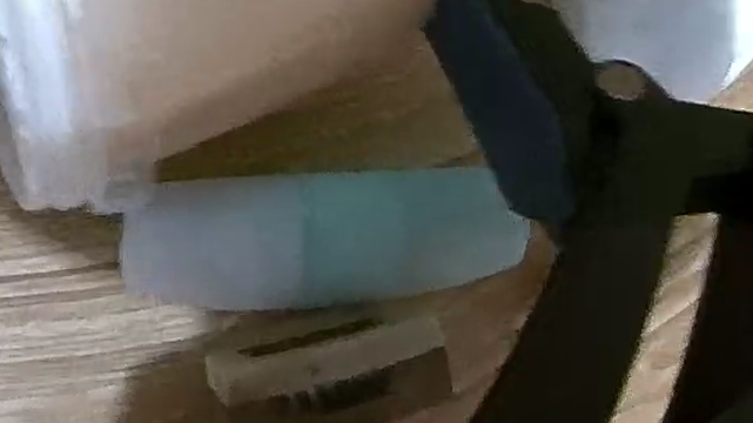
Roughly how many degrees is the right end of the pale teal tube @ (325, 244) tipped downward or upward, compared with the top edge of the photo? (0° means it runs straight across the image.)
4 degrees upward

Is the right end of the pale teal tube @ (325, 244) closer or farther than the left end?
farther

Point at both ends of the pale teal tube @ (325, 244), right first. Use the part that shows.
(527, 218) and (121, 244)

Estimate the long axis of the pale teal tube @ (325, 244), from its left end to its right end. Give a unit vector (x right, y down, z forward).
(0.93, -0.05, 0.36)

